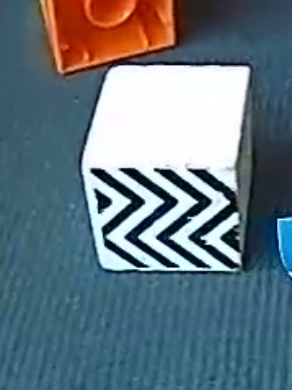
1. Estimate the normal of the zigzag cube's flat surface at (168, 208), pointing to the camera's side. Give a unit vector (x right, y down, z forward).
x=-0.14, y=0.70, z=-0.70
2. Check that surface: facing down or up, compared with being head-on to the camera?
Down
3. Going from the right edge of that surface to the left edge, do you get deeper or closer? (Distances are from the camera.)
Deeper
